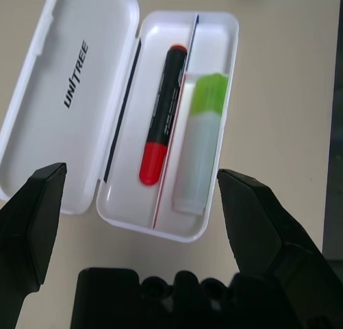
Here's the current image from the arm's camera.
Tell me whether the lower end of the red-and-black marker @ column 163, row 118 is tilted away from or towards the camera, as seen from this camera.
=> Towards.
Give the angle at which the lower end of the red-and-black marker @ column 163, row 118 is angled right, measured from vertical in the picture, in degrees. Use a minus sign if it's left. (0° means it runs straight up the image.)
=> -13
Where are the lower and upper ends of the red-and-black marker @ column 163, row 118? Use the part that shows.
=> column 148, row 185 and column 179, row 45
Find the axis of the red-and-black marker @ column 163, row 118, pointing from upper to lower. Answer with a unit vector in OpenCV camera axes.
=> x=-0.20, y=0.95, z=-0.25
